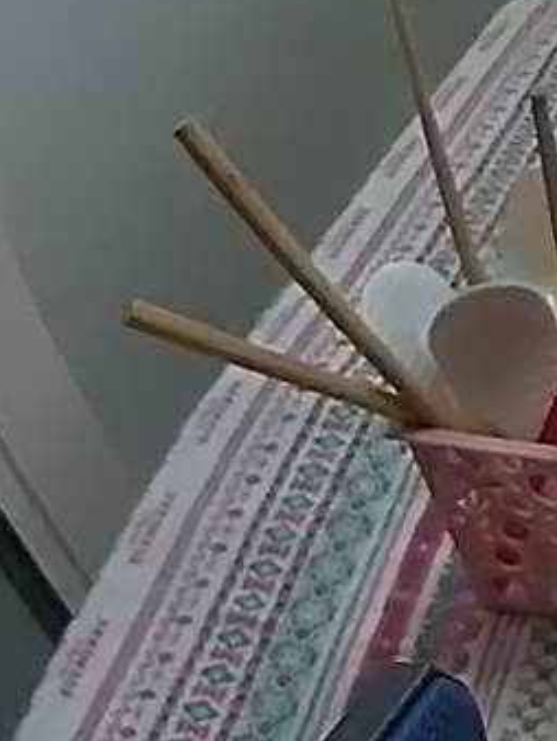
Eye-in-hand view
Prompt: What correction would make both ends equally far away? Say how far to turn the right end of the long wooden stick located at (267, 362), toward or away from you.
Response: turn it toward me by 26 deg

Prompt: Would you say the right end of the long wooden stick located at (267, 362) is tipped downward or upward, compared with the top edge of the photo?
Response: down

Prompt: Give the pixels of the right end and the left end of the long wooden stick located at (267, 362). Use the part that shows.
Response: (413, 412) and (123, 310)

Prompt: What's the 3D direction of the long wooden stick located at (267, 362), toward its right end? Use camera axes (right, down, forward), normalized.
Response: [0.85, 0.27, 0.44]

